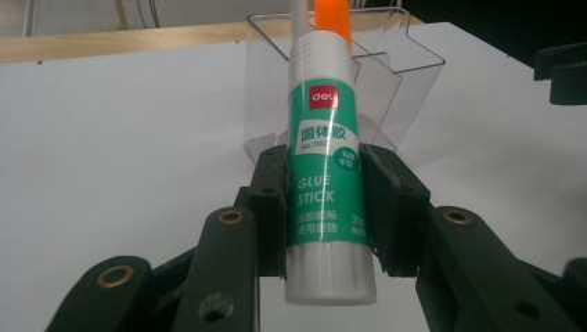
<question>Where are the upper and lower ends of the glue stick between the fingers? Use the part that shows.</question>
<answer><321, 31> and <329, 305></answer>
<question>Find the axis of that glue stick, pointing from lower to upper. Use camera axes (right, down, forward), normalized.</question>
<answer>(0.02, -0.90, 0.45)</answer>
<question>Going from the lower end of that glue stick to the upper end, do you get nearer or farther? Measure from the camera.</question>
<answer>Farther</answer>
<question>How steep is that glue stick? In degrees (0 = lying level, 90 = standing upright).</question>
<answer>17°</answer>
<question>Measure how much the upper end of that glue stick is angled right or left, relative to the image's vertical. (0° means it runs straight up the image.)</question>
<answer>2° left</answer>
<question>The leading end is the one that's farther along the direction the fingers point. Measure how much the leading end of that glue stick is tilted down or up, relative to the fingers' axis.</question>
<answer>46° up</answer>
